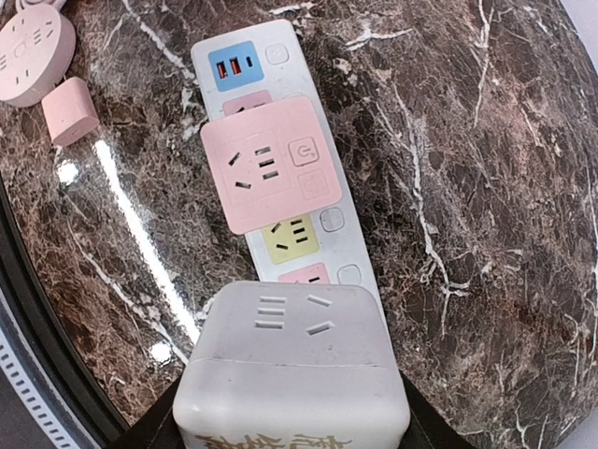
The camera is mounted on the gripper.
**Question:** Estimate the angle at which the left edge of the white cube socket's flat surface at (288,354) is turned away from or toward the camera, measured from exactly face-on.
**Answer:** Toward by 3 degrees

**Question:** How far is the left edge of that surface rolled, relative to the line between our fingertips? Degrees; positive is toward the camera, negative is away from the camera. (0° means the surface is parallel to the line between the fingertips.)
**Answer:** 3

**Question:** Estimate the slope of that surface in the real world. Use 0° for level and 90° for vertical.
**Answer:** 71 degrees

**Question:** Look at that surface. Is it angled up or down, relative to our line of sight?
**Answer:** Up

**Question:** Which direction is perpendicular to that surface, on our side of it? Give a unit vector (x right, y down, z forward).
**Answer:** x=0.05, y=-0.93, z=-0.37

